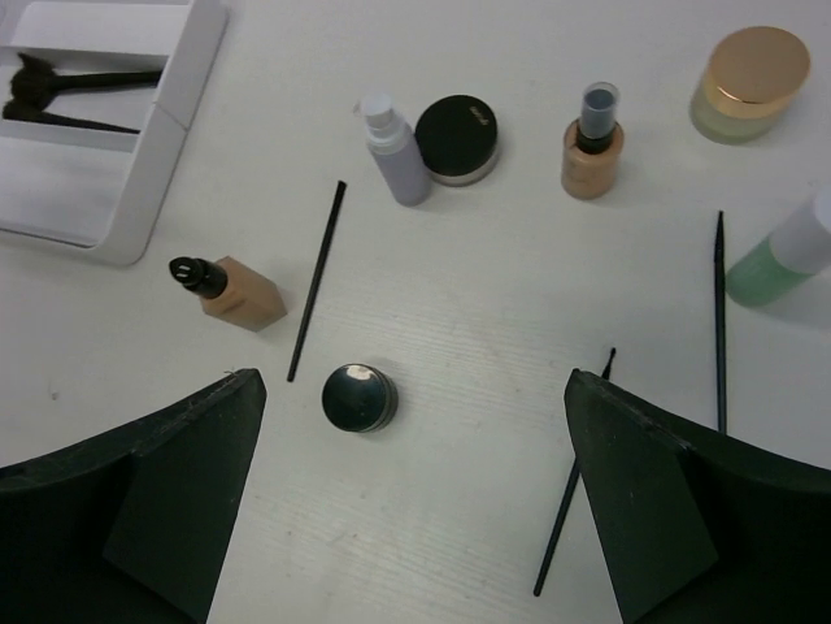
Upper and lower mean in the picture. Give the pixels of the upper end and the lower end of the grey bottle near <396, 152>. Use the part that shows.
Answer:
<372, 97> and <418, 204>
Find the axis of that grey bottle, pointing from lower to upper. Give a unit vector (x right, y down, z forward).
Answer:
(-0.22, -0.31, -0.92)
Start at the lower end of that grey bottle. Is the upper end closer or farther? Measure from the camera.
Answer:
Closer
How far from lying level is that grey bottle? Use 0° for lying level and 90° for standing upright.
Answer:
85°
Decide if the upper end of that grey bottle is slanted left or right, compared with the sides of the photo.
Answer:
Left
